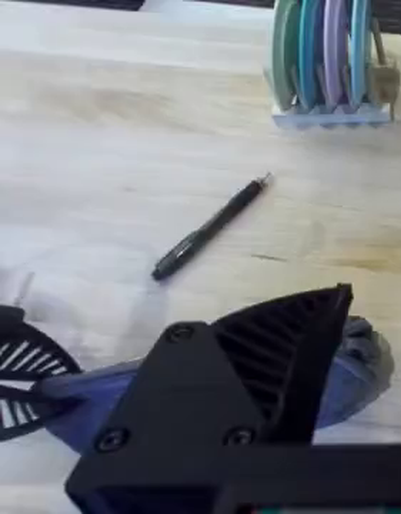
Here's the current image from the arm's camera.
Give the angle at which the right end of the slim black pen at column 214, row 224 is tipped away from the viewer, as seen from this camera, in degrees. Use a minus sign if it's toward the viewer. 6
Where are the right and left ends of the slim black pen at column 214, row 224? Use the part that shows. column 270, row 174 and column 154, row 278
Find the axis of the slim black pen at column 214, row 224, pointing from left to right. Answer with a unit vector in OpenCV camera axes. x=0.70, y=-0.72, z=0.05
